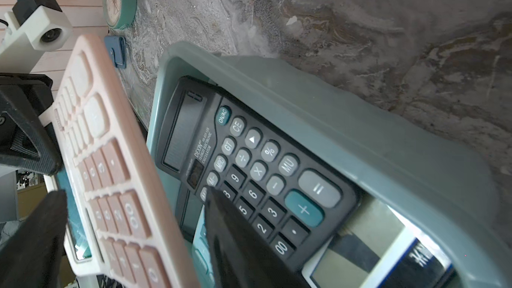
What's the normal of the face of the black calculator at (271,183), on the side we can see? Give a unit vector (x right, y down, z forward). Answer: [-0.46, 0.41, -0.79]
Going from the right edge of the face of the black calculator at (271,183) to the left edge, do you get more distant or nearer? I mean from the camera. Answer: More distant
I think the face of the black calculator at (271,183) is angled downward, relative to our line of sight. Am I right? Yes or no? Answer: Yes
